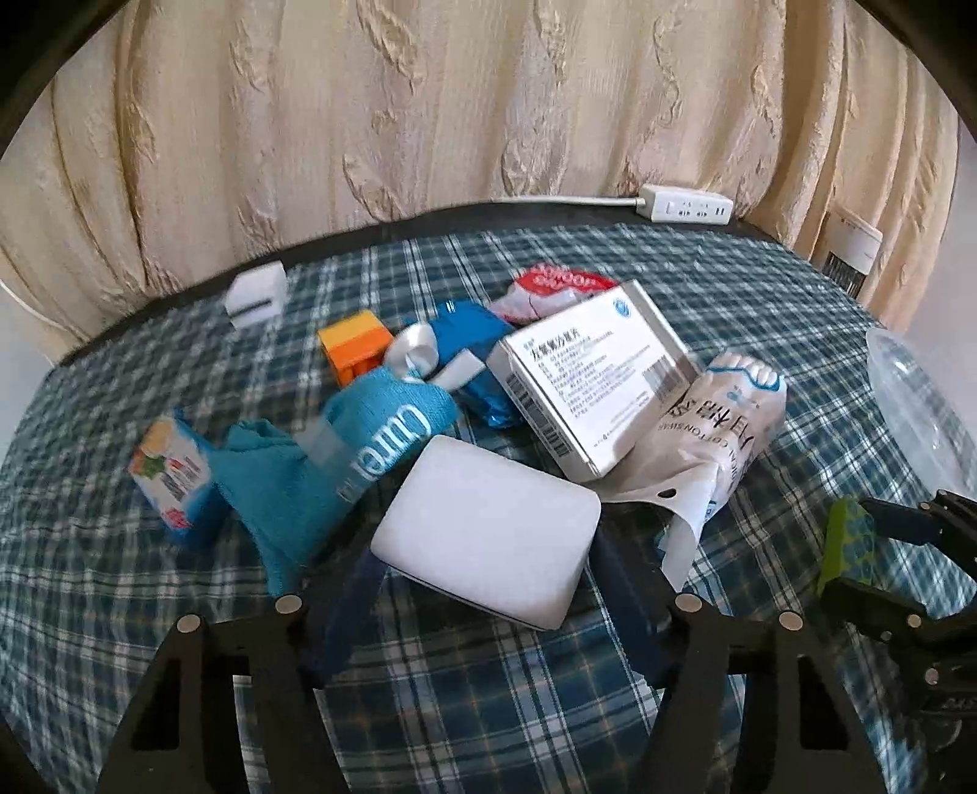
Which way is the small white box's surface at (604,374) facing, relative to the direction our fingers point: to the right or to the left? right
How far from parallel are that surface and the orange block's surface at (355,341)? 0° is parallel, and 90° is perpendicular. 28 degrees
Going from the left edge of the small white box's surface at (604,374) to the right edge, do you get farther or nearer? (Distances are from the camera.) farther
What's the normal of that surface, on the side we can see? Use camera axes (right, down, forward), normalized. x=0.36, y=-0.39, z=-0.85
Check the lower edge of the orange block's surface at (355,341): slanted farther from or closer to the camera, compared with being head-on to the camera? closer
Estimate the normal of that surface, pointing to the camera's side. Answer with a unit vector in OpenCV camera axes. x=0.00, y=-0.68, z=-0.73
